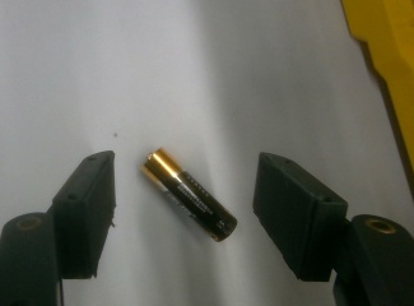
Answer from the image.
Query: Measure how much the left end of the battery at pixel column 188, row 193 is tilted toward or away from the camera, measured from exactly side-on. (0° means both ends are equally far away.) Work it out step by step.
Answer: Ends: left column 148, row 156; right column 230, row 233
Axis, right to left (right, down, forward): (-0.74, -0.68, -0.04)
Result: Toward by 5 degrees
